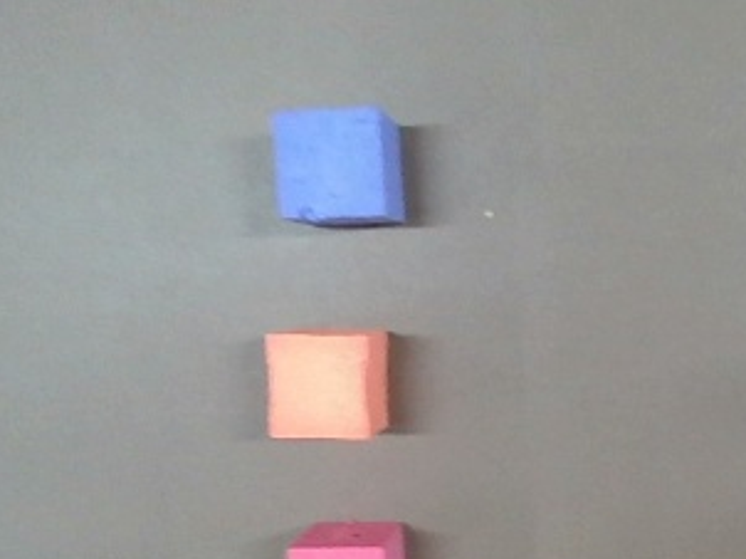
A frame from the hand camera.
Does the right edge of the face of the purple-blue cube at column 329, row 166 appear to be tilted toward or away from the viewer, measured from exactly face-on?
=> Toward the viewer
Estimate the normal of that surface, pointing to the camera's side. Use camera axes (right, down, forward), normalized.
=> [-0.19, 0.04, -0.98]
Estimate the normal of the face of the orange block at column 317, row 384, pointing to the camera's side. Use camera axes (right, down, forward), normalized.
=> [-0.19, -0.03, -0.98]
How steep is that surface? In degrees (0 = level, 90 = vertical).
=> 2°
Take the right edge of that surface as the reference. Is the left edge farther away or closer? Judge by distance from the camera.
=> Farther away
